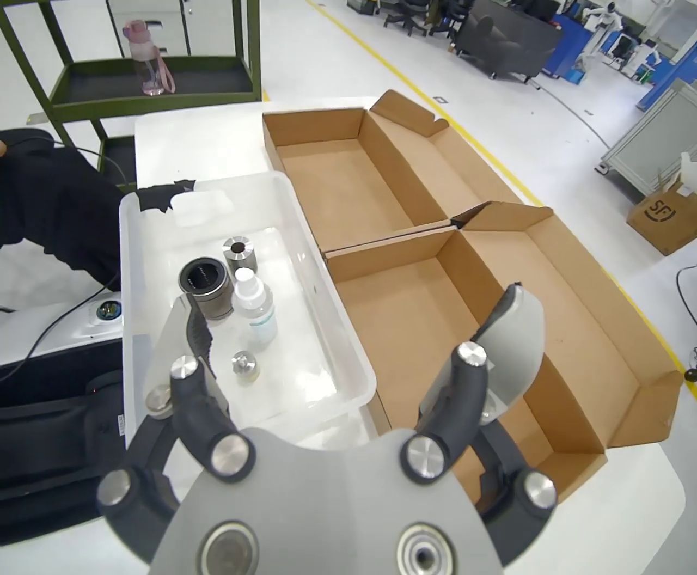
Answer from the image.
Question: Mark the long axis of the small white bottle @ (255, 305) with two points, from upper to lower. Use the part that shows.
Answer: (241, 267) and (269, 343)

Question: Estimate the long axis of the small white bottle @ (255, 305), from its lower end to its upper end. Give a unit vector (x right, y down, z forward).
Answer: (0.08, -0.59, -0.81)

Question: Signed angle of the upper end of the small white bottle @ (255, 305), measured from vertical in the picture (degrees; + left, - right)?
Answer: 20

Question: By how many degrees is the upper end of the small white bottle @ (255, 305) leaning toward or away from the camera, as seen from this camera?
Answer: Toward by 57°

